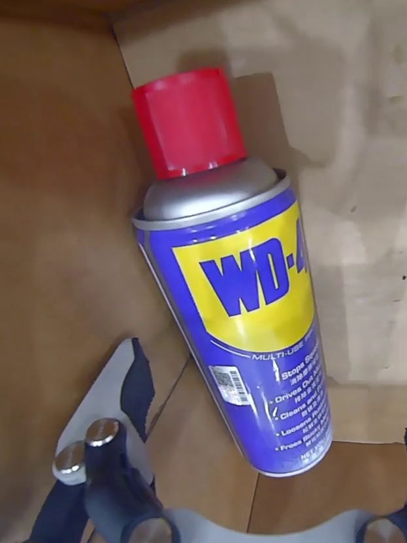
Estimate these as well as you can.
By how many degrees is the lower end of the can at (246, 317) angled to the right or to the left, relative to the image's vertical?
17° to the right
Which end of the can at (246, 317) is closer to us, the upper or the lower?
The upper end
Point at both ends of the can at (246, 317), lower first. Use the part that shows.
(295, 474) and (193, 150)
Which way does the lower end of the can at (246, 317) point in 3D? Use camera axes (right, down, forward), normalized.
x=0.31, y=0.89, z=0.34
